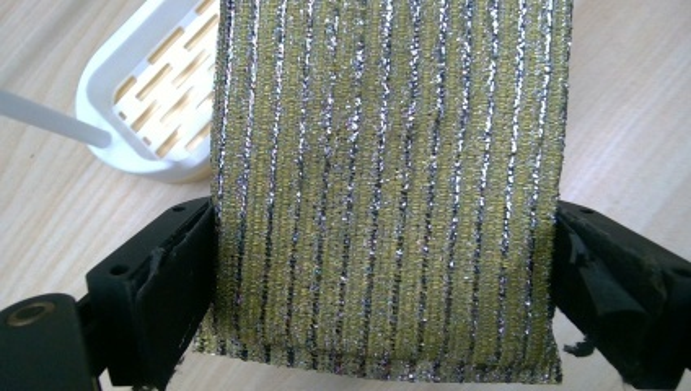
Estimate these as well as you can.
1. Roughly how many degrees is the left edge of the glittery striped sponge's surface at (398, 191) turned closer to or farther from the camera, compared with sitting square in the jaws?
3 degrees farther
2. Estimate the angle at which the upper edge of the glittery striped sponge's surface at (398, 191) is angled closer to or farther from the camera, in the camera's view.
0 degrees
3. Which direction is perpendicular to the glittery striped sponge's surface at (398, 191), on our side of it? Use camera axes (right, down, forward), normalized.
x=-0.06, y=0.02, z=-1.00
